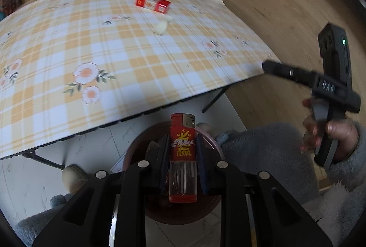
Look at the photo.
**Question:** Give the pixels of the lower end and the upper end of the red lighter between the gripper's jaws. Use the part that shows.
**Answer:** (x=182, y=203) and (x=183, y=113)

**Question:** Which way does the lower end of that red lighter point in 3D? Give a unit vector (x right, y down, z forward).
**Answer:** (-0.02, 0.91, -0.42)

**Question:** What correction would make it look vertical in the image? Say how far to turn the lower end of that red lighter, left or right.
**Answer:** Turn it 1 degree right.

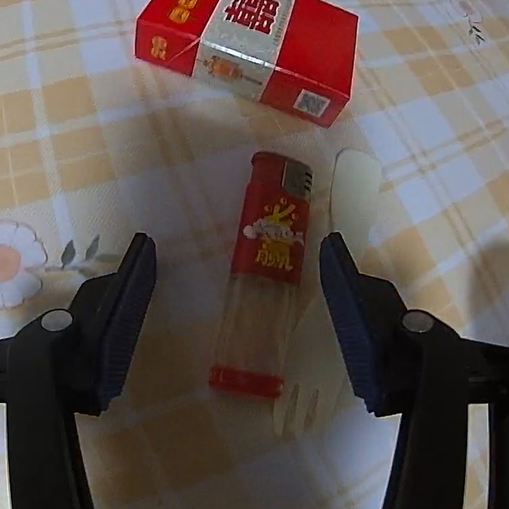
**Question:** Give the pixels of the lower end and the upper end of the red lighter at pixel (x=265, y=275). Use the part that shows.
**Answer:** (x=240, y=393) and (x=288, y=155)

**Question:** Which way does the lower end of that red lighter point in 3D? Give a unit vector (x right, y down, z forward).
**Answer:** (-0.19, 0.95, -0.26)

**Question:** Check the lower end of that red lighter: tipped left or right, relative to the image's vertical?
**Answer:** Left.

